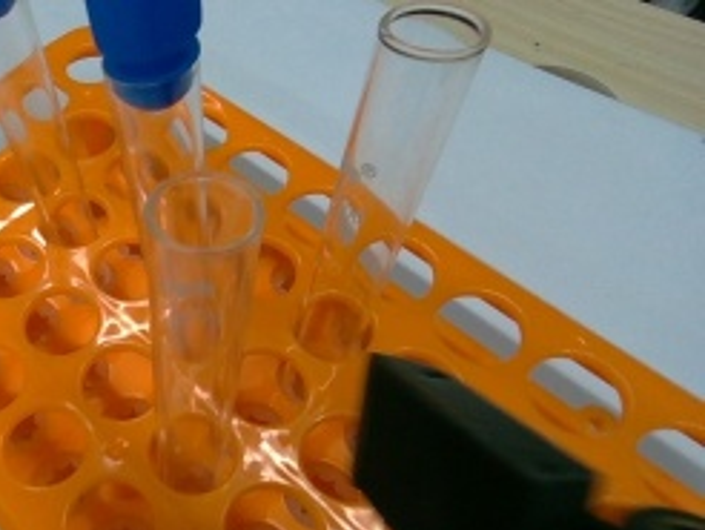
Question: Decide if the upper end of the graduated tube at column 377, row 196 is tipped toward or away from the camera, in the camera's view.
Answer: Toward.

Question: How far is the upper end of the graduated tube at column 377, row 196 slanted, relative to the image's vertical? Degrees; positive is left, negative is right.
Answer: -19

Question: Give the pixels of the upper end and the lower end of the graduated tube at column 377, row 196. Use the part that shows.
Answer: column 443, row 5 and column 321, row 358

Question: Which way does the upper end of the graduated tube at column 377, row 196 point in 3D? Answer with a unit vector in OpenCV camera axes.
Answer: (0.19, -0.62, -0.76)

